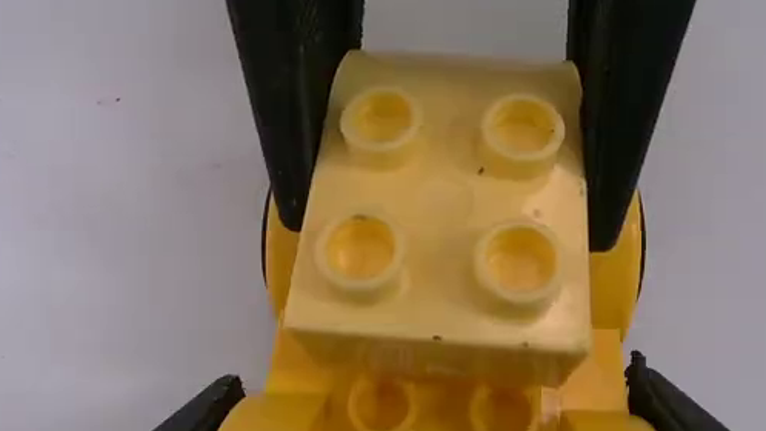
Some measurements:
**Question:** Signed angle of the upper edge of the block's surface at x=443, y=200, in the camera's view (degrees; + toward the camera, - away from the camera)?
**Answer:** -25

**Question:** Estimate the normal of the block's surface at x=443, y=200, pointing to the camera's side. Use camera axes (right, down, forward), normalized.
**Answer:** (-0.05, -0.40, -0.92)

